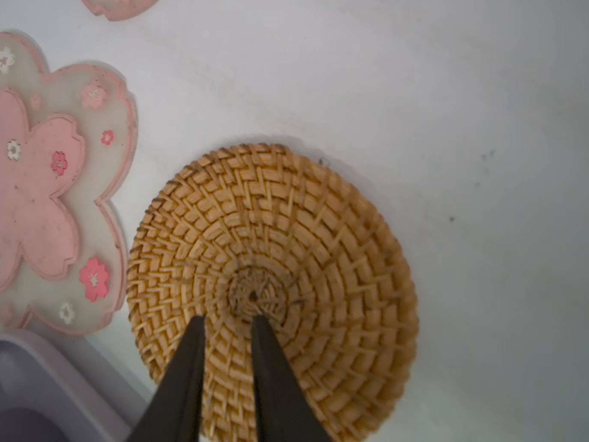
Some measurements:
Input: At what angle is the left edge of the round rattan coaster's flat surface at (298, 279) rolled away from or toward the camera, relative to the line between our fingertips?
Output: away from the camera by 17°
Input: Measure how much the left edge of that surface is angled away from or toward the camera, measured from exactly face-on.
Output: away from the camera by 4°
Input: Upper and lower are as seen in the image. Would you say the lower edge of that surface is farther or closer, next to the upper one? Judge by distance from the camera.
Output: farther
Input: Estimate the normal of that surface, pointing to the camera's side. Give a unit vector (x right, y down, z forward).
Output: x=-0.08, y=0.12, z=-0.99
